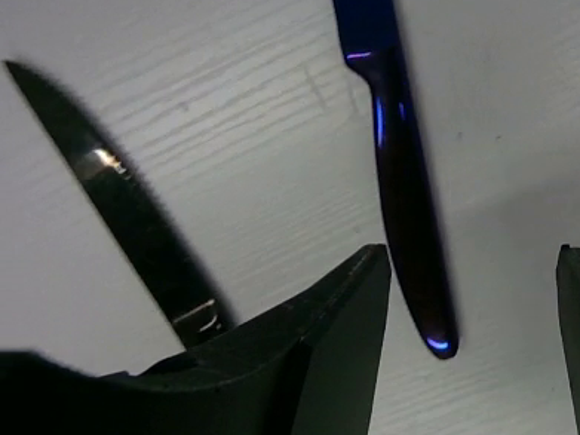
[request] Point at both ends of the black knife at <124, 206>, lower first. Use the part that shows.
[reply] <215, 338> and <20, 56>
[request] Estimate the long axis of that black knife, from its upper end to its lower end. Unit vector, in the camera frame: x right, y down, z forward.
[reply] [0.55, 0.84, -0.02]
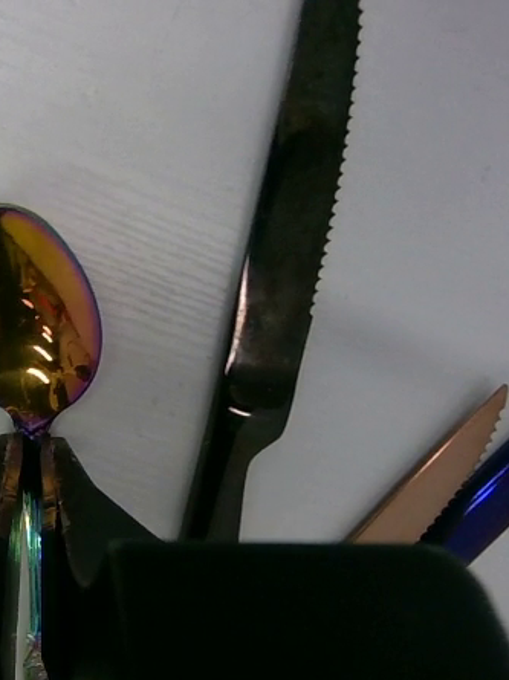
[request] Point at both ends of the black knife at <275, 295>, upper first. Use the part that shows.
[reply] <347, 0> and <212, 548>
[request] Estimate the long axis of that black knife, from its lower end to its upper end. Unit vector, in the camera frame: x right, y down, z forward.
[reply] [0.22, -0.96, -0.16]
